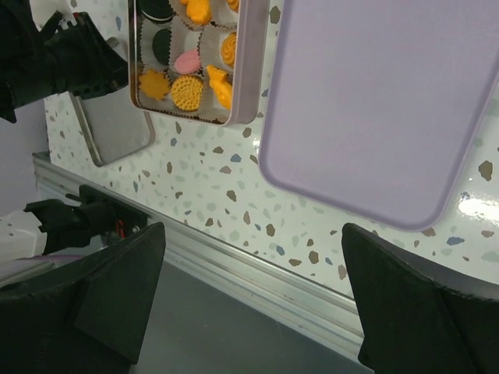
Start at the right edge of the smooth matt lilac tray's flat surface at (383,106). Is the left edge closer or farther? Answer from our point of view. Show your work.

Normal (right, down, forward): [-0.52, 0.22, -0.82]
Result: farther

